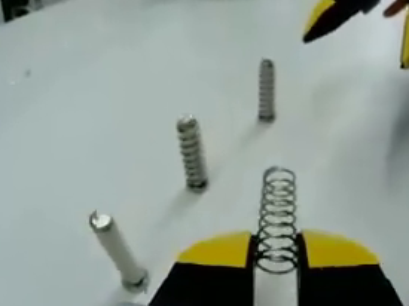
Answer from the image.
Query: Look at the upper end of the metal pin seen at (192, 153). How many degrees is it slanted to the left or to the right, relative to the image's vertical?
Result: 10° to the left
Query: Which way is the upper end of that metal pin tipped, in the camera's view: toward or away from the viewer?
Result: Toward the viewer
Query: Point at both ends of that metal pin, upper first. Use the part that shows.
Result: (186, 116) and (199, 190)
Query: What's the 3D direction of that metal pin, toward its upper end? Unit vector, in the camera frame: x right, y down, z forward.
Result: (-0.11, -0.77, -0.63)
